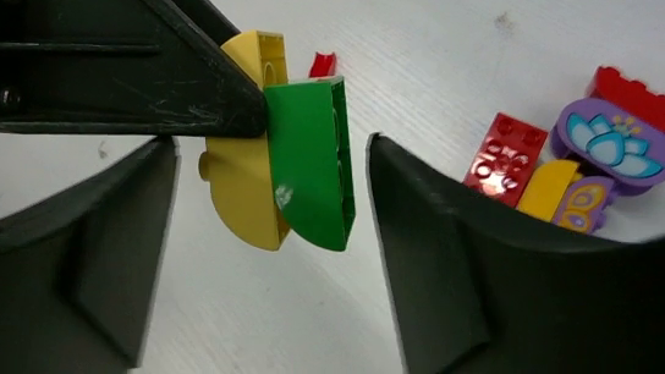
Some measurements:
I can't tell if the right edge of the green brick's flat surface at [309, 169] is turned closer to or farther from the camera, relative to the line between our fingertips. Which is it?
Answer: closer
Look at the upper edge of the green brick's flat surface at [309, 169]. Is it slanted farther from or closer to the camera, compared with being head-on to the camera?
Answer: closer
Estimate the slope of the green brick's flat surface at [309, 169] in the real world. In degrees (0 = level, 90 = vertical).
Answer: 29 deg
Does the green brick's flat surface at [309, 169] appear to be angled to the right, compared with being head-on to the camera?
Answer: no
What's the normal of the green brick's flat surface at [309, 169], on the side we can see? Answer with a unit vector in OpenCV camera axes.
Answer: x=-0.33, y=0.27, z=-0.91
